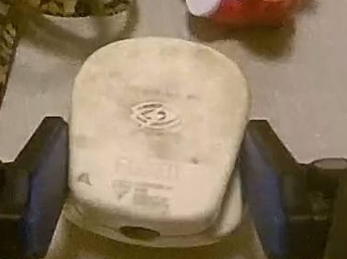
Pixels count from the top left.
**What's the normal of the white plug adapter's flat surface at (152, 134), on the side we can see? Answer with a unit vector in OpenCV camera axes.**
(0.07, -0.46, -0.88)

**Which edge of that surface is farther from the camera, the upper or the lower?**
upper

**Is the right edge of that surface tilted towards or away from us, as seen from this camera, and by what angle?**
away by 3°

